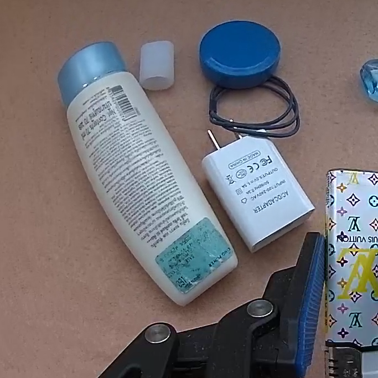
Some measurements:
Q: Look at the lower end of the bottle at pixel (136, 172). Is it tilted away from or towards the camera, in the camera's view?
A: Towards
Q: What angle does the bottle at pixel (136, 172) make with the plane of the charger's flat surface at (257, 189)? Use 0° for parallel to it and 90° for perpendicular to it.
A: 4°
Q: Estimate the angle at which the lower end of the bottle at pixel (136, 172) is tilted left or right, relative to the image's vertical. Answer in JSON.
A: {"direction": "right", "degrees": 29}
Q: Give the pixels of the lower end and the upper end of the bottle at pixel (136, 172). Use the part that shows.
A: (210, 286) and (81, 49)
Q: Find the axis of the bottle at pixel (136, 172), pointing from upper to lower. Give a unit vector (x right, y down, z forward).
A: [0.54, 0.80, -0.26]
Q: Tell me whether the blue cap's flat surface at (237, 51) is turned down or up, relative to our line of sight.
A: Up
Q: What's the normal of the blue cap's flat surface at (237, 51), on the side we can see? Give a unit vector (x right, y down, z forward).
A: [-0.14, -0.36, -0.92]
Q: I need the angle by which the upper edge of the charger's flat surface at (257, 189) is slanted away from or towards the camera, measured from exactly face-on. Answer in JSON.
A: {"direction": "away", "degrees": 19}
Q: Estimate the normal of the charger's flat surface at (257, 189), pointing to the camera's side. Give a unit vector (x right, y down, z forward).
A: [-0.13, -0.32, -0.94]
